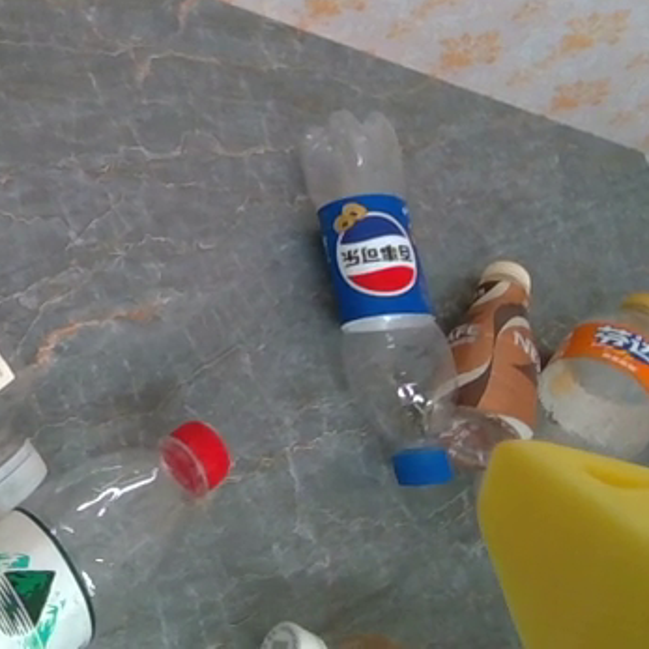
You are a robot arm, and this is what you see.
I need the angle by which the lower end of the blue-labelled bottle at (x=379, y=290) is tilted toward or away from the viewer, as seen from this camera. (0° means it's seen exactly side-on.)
9 deg toward the viewer
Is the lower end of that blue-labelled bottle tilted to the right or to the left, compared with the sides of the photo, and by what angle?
12 deg to the right
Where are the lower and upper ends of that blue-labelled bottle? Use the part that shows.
(x=420, y=485) and (x=341, y=110)
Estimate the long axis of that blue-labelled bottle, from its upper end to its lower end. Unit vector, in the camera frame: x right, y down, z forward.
[0.16, 0.98, -0.12]
